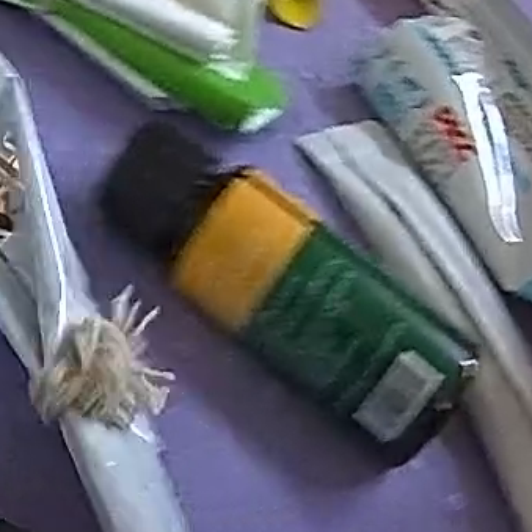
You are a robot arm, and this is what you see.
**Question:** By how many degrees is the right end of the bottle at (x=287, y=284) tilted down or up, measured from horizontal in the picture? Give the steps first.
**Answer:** Ends: right (x=444, y=421); left (x=121, y=152)
Result: down by 40 degrees

